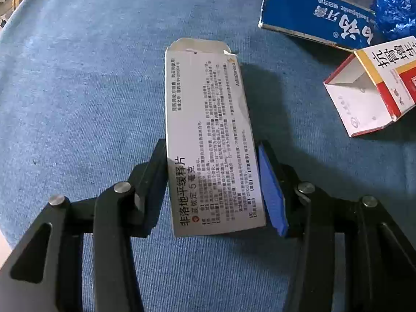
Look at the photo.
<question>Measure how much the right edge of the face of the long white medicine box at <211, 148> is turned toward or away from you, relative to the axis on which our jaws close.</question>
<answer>8 degrees away</answer>
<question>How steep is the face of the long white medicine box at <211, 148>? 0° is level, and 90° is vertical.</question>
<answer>9 degrees</answer>
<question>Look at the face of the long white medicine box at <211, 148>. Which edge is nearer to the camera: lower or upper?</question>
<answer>lower</answer>
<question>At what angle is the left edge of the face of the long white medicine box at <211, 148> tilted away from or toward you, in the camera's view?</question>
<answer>10 degrees toward</answer>
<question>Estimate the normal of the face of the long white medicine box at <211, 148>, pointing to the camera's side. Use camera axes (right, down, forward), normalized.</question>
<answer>[0.15, -0.26, -0.96]</answer>
